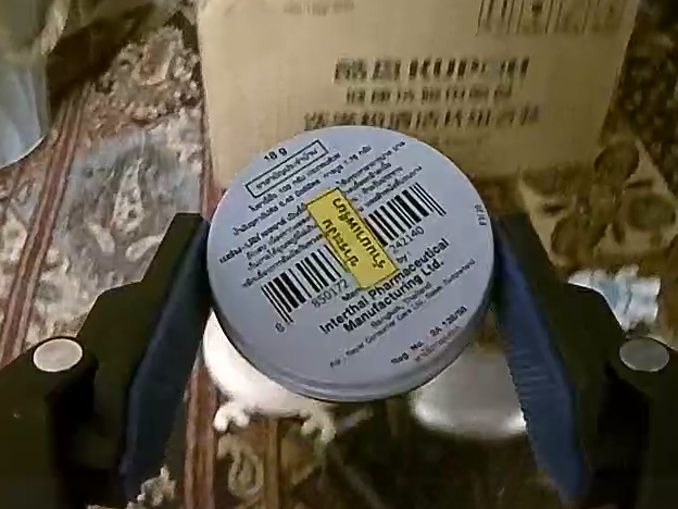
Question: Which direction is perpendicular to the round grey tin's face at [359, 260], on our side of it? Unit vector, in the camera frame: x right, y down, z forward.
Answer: (-0.03, -0.41, -0.91)

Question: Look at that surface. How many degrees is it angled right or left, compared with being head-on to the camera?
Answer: 0 deg

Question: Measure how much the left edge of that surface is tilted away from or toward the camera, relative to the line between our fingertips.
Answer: 2 deg away from the camera

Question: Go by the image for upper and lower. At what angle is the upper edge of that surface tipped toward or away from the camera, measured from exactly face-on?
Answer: 24 deg away from the camera

